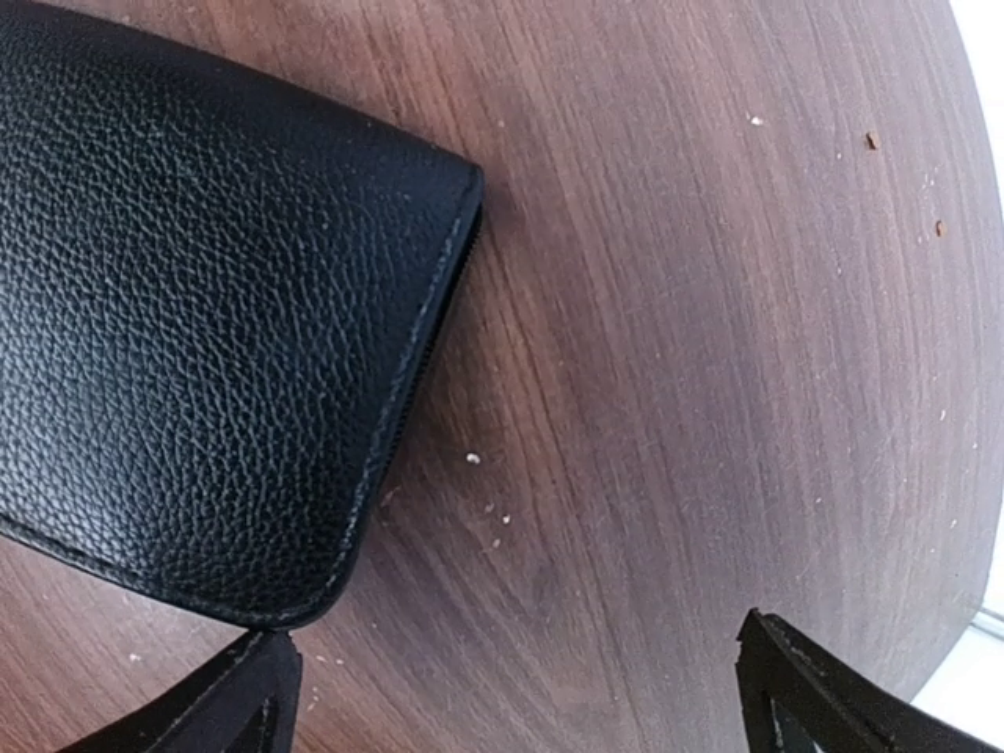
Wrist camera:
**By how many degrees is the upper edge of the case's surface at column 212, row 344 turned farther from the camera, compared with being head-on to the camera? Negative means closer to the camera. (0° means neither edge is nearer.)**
5

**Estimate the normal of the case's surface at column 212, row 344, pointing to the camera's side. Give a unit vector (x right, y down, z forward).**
x=0.42, y=-0.03, z=-0.91

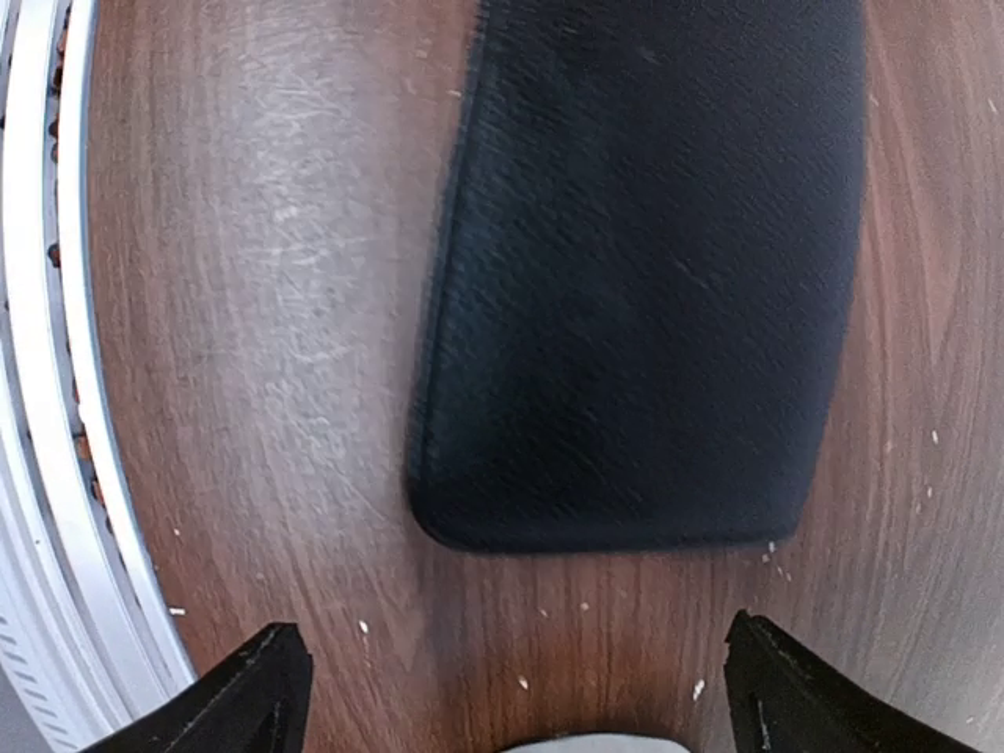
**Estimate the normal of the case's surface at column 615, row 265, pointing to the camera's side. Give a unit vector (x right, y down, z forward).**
x=0.05, y=0.18, z=-0.98

